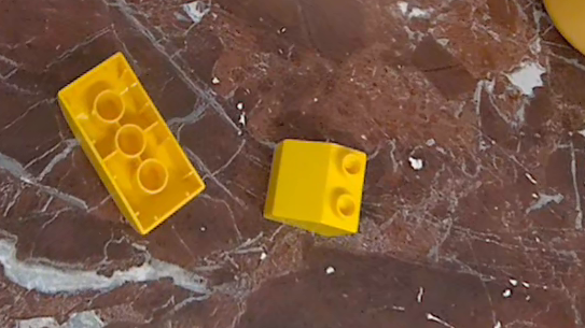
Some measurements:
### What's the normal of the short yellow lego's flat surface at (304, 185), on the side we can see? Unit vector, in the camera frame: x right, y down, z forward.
x=-0.44, y=-0.27, z=-0.86

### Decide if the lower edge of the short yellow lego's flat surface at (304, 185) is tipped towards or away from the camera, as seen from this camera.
towards

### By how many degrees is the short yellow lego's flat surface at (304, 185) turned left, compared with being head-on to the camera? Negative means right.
26

